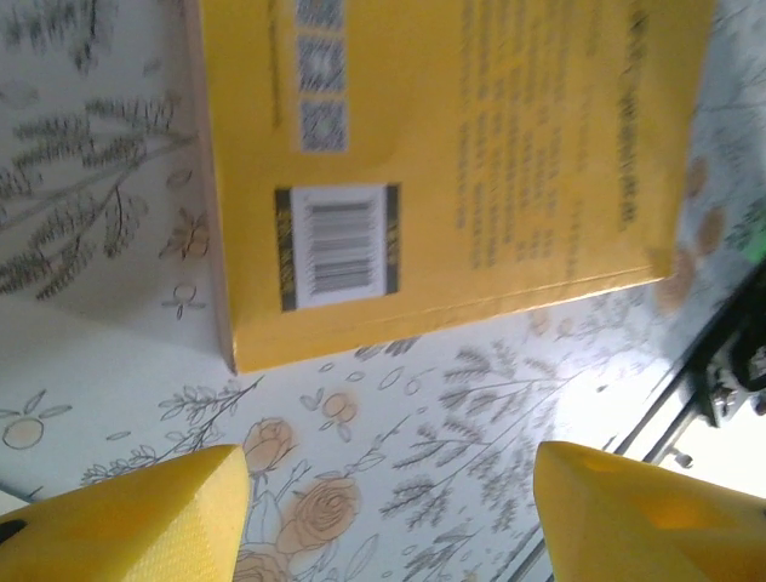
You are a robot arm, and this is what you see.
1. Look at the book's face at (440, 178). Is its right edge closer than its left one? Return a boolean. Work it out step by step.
Normal (right, down, forward): x=0.50, y=0.22, z=-0.84
Result: false
